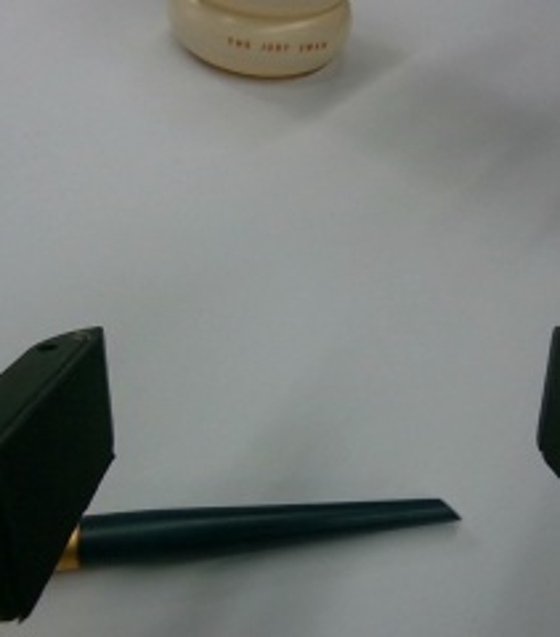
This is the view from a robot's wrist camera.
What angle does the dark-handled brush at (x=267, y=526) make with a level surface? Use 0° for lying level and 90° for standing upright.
2 deg

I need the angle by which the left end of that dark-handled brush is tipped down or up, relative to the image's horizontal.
5 deg down

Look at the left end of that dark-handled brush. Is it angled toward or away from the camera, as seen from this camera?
Toward the camera

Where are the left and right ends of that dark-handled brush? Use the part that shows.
(x=73, y=543) and (x=456, y=509)

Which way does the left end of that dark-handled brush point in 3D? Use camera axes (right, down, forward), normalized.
(-0.98, 0.02, -0.20)

